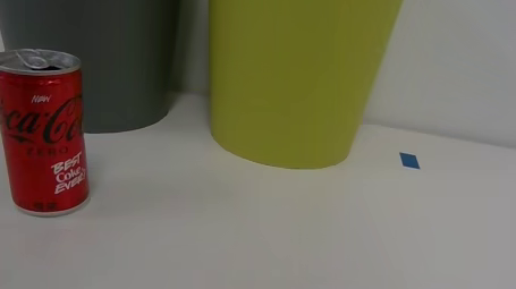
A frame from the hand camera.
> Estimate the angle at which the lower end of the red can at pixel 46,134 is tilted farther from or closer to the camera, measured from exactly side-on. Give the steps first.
Ends: lower 49,215; upper 44,50
Axis, upper to lower (right, down, forward): [-0.19, 0.91, 0.36]
Result: Farther from the camera by 24 degrees.
